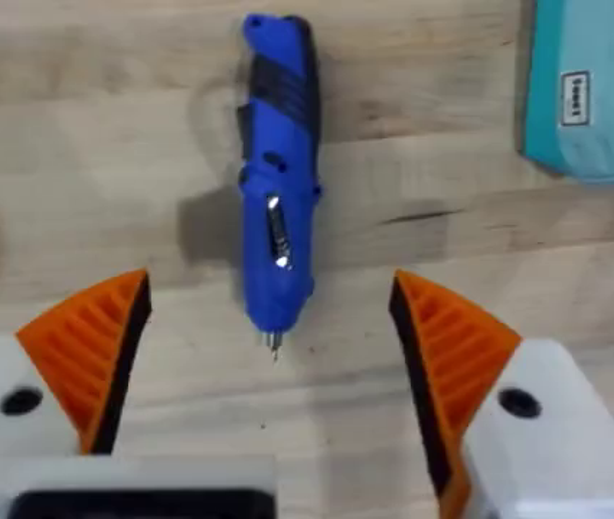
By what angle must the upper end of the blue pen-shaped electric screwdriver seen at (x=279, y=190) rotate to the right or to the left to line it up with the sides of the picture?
Turn it to the left by 2 degrees
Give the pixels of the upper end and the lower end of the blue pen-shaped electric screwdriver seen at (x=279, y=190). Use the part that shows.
(x=284, y=15) and (x=274, y=353)
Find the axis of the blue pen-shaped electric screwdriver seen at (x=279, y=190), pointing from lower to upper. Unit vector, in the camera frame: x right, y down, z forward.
x=0.04, y=-0.99, z=-0.16
